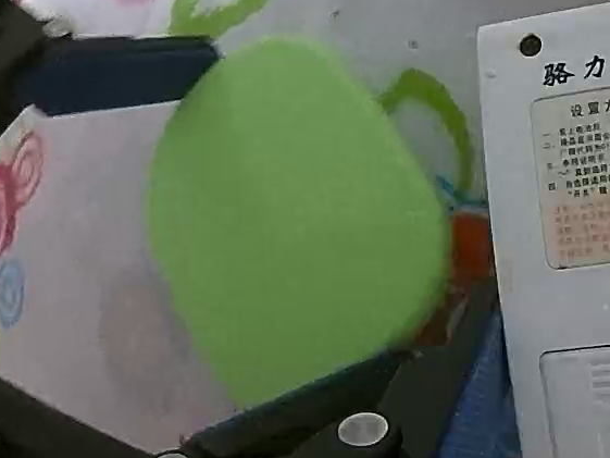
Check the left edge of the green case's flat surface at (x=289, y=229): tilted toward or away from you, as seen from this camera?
Away.

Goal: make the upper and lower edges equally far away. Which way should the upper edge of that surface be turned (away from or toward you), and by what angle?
Turn it toward me by 13 degrees.

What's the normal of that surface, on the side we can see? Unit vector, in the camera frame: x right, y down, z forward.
[-0.54, -0.19, -0.82]

